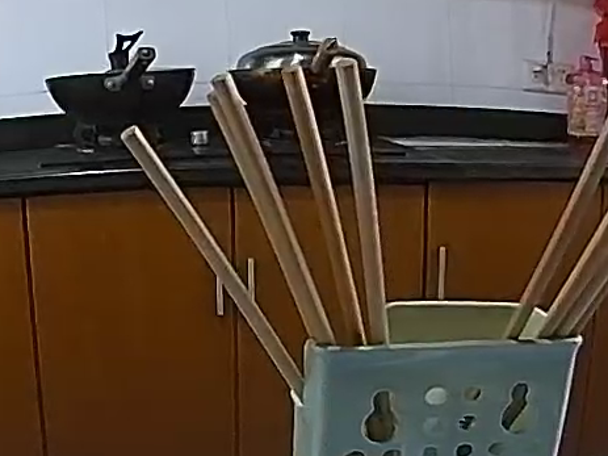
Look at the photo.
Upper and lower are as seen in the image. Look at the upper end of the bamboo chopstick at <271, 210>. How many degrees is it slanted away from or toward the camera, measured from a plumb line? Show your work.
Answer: Ends: upper <215, 77>; lower <324, 346>
Axis, lower to upper (right, down, forward): (-0.31, -0.83, -0.46)
Up: (0.01, -0.99, -0.15)
Result: Toward by 20 deg.
